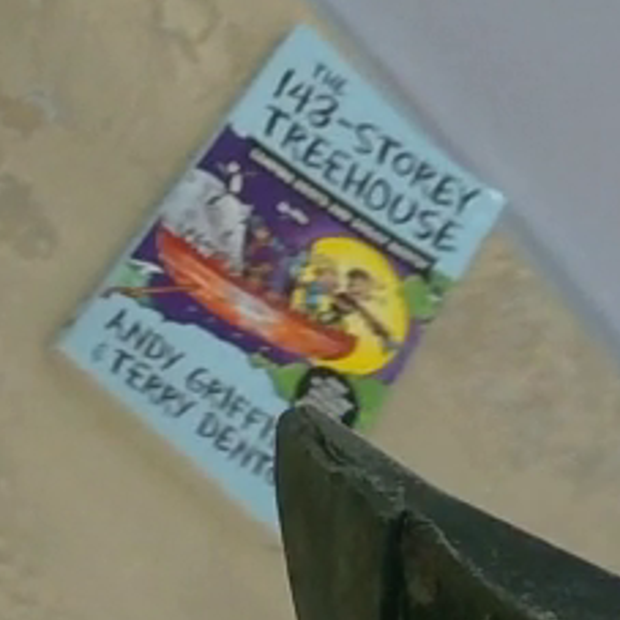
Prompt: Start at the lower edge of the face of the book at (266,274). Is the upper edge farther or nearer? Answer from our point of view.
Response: Farther.

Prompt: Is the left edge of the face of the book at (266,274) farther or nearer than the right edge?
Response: Nearer.

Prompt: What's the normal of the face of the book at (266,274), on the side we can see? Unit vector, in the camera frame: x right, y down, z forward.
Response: [0.54, -0.17, -0.82]

